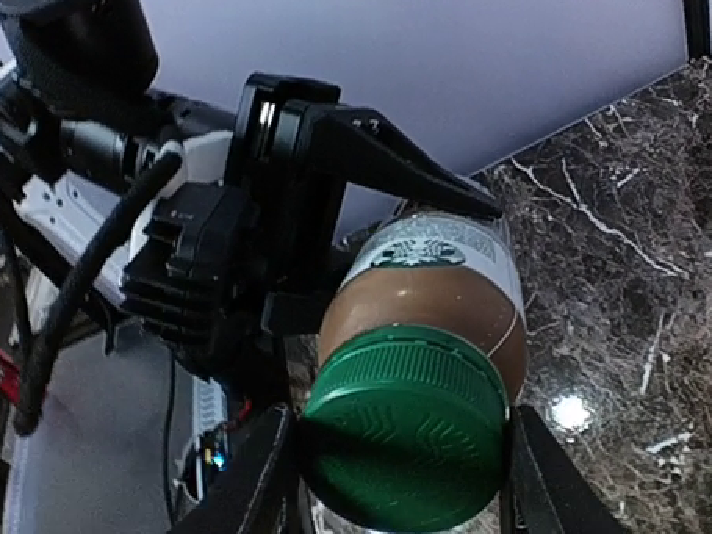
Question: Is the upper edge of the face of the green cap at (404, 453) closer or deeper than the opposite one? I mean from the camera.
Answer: Closer

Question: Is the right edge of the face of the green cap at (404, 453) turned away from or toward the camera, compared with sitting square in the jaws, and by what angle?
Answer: Toward the camera by 5°

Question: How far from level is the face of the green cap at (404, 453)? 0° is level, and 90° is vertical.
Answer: 59°

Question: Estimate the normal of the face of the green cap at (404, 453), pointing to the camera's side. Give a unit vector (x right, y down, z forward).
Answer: (-0.17, 0.32, -0.93)

